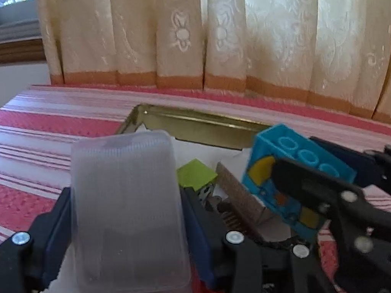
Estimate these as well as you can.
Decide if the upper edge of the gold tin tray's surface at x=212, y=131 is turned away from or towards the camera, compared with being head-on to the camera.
Towards the camera.
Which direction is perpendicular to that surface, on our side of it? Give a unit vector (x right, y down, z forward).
x=-0.13, y=0.49, z=-0.86
